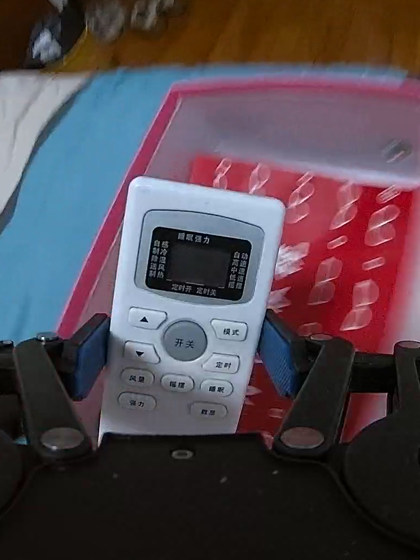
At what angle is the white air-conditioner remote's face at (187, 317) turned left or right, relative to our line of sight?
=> 4° left.
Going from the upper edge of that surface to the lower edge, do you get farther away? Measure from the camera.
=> Yes.
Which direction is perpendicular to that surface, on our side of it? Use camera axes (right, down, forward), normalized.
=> (-0.01, 0.19, -0.98)
